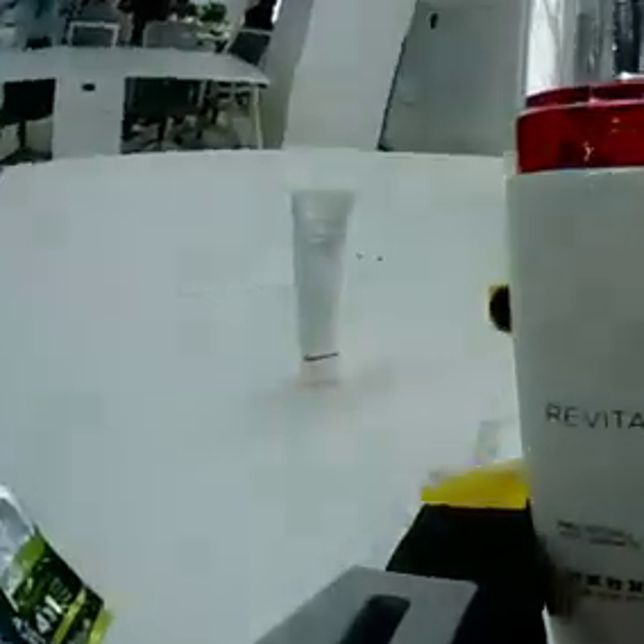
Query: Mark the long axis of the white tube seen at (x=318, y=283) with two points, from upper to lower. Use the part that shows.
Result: (x=323, y=189) and (x=321, y=377)
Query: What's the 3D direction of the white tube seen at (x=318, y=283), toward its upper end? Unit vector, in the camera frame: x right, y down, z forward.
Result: [0.00, -0.85, -0.53]
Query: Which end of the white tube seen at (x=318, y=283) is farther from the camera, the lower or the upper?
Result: The lower end
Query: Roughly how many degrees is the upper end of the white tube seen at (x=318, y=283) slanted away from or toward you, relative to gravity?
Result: 1° away from me
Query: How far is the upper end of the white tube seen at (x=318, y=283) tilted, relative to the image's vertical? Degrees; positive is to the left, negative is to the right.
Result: -1
